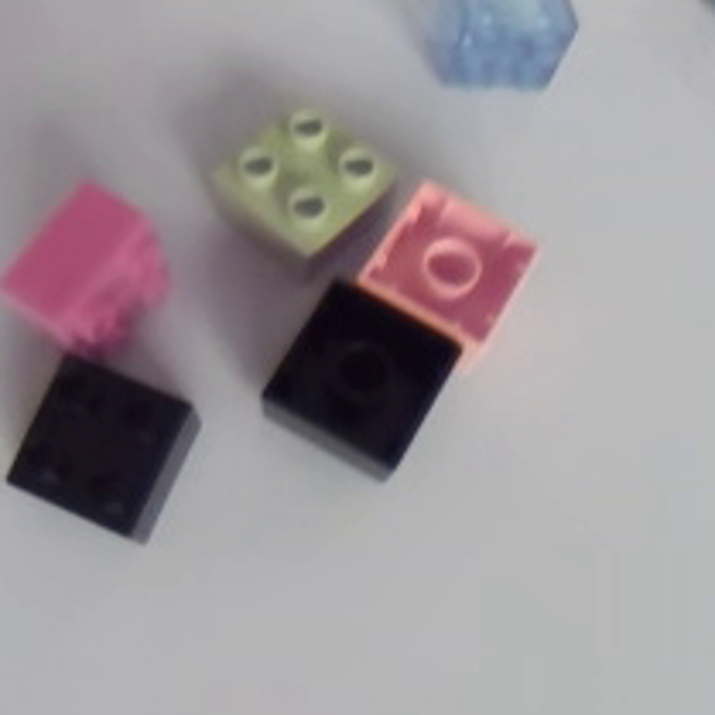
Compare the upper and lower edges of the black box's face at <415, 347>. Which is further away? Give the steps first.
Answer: Normal (right, down, forward): x=0.01, y=-0.27, z=-0.96
Result: Upper.
